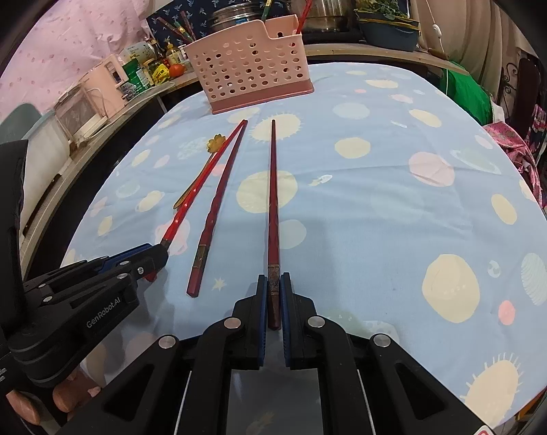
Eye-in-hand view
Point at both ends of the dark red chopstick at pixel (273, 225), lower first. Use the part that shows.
(274, 330) and (273, 120)
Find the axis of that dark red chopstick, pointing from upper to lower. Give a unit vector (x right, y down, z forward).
[0.00, 0.78, -0.63]
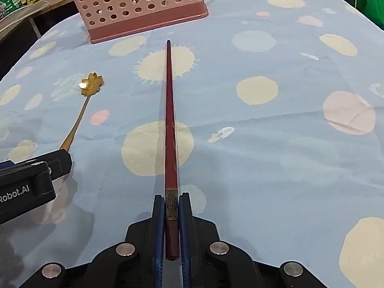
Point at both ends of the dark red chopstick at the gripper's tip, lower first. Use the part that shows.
(173, 260) and (168, 40)
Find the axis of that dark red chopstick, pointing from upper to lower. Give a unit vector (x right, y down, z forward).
[0.08, 0.72, -0.69]
